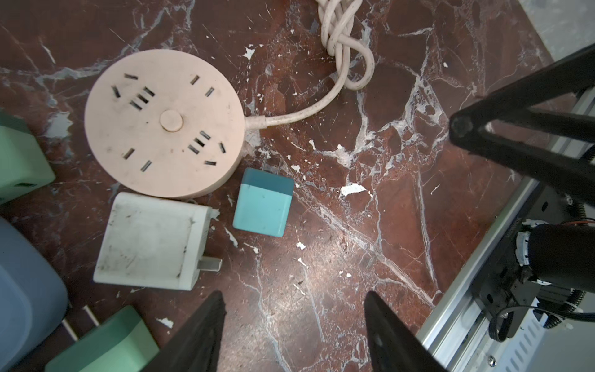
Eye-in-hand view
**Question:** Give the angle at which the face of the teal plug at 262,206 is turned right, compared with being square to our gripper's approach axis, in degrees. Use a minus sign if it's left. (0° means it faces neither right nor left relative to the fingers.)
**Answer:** 15

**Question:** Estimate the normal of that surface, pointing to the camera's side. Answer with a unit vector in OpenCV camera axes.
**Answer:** [0.24, -0.06, -0.97]

